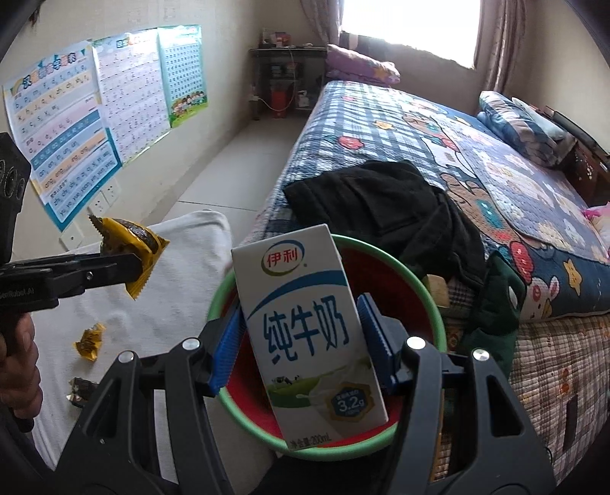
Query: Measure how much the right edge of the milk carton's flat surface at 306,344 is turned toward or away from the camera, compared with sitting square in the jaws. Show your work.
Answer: Normal (right, down, forward): x=-0.03, y=-0.32, z=-0.95
Line between the fingertips: x=1.00, y=0.00, z=0.01
Result: Toward by 2 degrees
